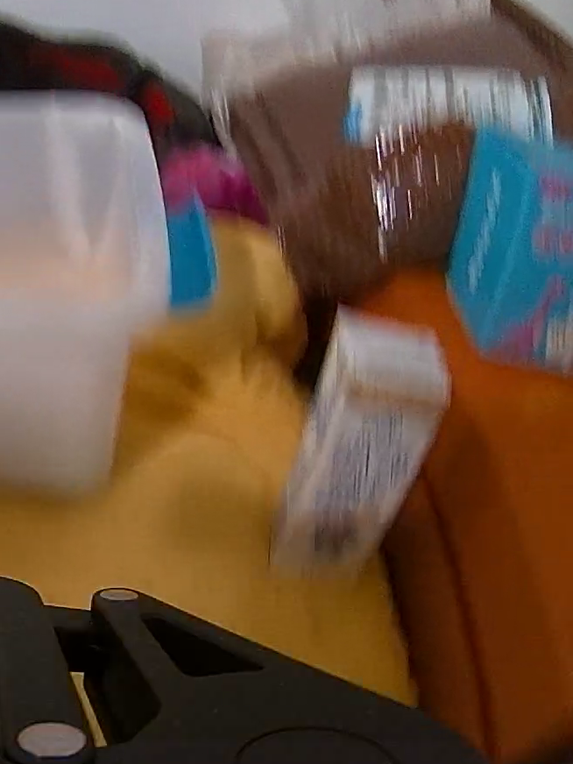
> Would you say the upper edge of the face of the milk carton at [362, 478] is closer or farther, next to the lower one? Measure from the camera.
Closer
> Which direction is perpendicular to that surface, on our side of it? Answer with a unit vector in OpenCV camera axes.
x=-0.01, y=0.59, z=-0.81
